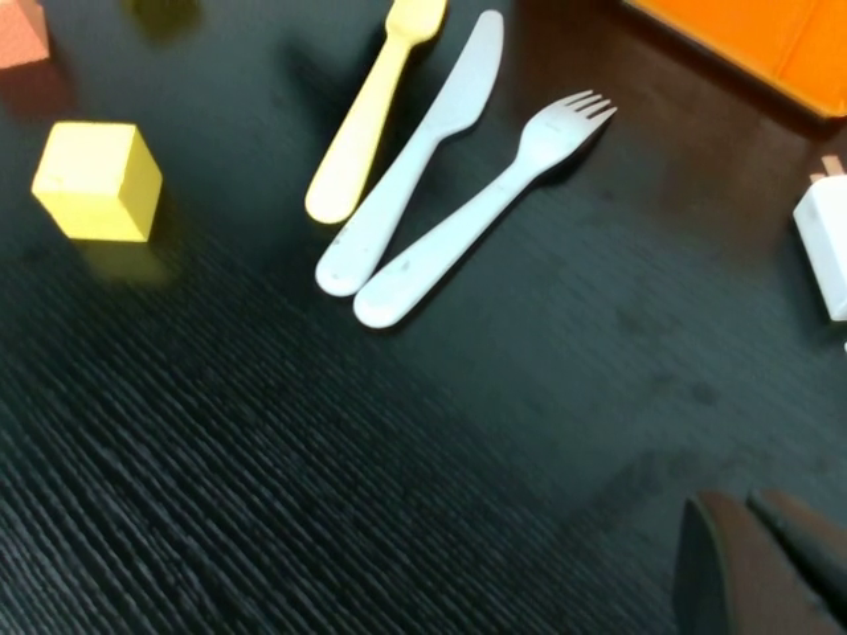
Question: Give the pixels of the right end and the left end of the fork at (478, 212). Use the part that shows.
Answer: (602, 93) and (363, 323)

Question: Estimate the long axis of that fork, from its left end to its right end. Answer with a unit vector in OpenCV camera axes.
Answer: (0.67, -0.67, 0.31)

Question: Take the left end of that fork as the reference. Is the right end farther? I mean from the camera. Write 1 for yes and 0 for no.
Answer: 1

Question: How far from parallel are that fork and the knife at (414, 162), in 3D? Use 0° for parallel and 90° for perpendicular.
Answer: 14°

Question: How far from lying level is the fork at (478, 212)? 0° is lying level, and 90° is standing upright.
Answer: 1°

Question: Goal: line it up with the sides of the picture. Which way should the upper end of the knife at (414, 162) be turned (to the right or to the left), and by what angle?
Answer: turn it 34° to the left

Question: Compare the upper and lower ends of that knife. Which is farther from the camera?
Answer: the upper end

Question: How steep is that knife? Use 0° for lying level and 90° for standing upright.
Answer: 1°

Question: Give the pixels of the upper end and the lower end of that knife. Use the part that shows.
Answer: (508, 20) and (327, 293)

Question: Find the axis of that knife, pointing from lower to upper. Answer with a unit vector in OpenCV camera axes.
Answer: (0.47, -0.79, 0.40)

